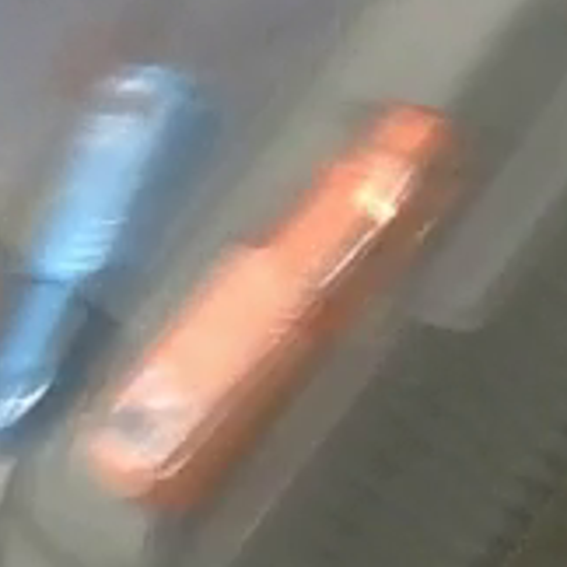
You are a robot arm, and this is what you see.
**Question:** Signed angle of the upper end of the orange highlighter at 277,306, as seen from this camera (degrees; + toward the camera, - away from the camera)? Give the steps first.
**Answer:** Ends: upper 445,119; lower 114,489
Axis, lower to upper (right, down, forward): [0.67, -0.74, 0.07]
Result: -4

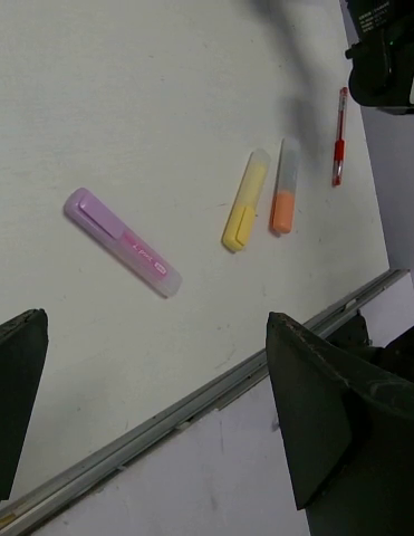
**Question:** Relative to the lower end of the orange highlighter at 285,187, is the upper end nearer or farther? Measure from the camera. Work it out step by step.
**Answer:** Ends: upper 290,139; lower 280,234
Axis, lower to upper (right, down, forward): [0.15, -0.92, 0.35]
Result: Farther

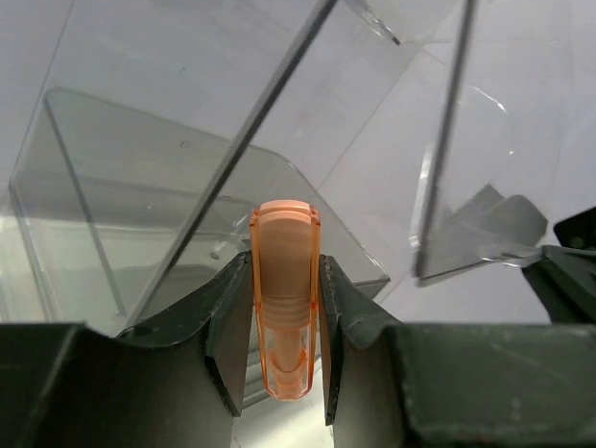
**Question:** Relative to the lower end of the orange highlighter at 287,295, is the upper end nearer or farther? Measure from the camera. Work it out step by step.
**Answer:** Ends: upper 288,200; lower 286,400
Axis, lower to upper (right, down, forward): [0.02, -0.95, -0.32]
Result: Nearer

